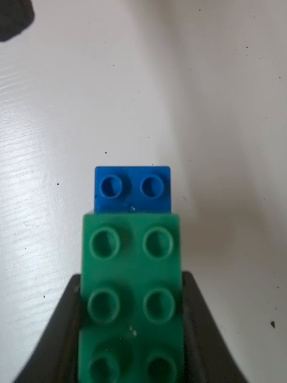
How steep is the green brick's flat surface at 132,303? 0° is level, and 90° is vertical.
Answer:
4°
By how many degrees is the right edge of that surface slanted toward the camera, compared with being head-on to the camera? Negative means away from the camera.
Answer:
0
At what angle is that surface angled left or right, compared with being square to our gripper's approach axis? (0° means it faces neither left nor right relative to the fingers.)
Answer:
2° left
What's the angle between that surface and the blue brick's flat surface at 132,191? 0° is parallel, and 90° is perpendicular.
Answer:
4°
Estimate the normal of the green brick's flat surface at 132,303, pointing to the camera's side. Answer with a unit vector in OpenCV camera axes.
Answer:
(0.05, -0.02, -1.00)
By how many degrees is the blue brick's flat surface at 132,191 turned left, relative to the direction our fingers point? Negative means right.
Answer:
1
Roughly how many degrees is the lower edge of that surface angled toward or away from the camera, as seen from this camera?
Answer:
3° away
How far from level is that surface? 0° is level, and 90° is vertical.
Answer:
3°
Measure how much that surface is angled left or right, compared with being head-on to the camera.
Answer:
1° right
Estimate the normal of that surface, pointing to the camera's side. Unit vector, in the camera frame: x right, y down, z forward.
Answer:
(0.05, 0.05, -1.00)
